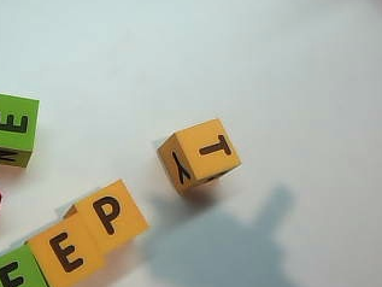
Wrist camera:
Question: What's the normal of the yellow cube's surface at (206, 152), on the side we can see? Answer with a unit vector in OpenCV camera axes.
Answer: x=0.37, y=-0.33, z=-0.87

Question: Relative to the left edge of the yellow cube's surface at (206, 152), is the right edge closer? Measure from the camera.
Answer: No.

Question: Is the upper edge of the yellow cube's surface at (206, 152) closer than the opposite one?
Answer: No.

